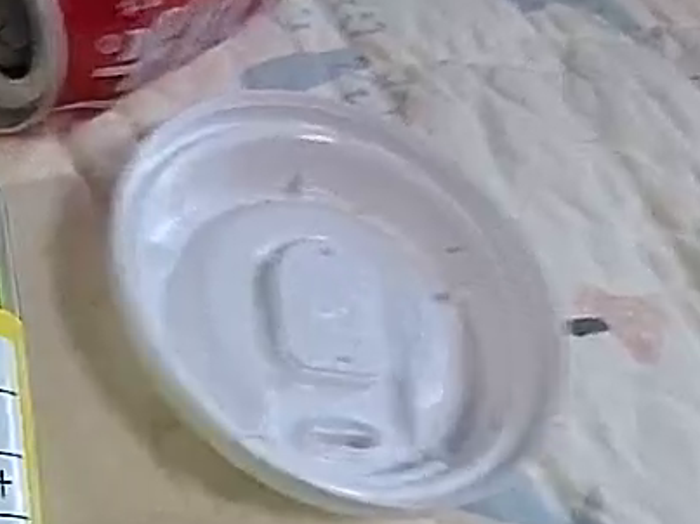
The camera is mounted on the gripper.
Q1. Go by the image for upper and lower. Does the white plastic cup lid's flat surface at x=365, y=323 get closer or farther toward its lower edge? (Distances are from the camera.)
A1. closer

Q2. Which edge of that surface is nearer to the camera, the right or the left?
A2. the left edge

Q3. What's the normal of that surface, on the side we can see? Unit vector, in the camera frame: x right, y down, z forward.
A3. [0.39, -0.61, -0.69]

